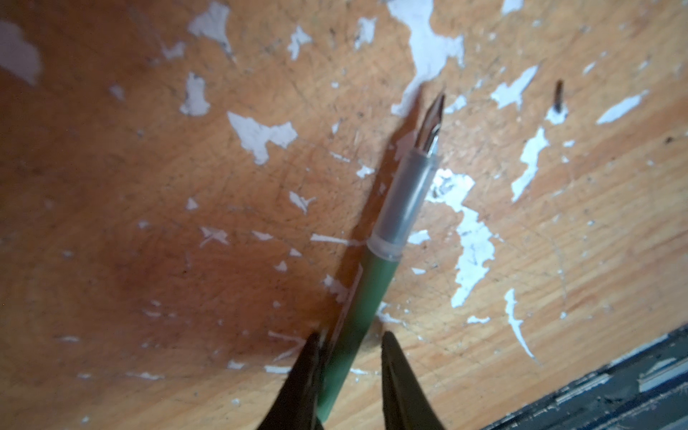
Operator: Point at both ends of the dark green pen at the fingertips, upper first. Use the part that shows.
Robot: (449, 93) and (315, 417)
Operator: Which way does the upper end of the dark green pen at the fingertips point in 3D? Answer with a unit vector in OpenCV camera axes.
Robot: x=0.33, y=-0.89, z=-0.33
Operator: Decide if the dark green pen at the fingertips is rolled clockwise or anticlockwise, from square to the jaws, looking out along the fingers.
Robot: clockwise
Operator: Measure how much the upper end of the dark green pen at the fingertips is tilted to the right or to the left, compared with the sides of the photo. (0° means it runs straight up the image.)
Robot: right by 22 degrees
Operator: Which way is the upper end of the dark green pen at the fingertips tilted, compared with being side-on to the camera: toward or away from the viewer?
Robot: toward
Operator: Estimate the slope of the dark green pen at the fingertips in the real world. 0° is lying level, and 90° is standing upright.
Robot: 2 degrees
